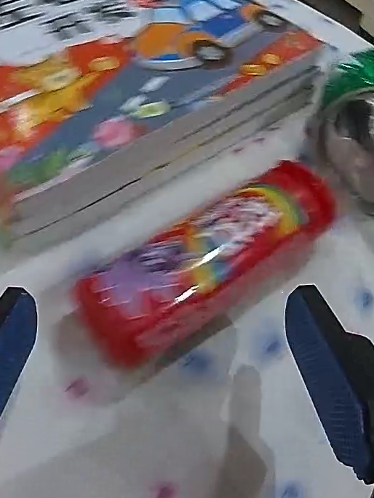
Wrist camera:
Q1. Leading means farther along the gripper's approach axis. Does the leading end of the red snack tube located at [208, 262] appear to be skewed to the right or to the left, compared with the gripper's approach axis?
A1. To the right

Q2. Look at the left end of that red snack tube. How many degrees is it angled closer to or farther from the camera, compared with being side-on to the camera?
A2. 24° closer to the camera

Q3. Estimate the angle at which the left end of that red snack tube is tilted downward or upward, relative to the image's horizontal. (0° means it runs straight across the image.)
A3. 34° downward

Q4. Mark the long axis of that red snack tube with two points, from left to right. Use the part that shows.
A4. [90, 337] and [323, 181]

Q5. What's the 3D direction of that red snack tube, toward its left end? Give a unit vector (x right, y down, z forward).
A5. (-0.79, 0.50, -0.35)

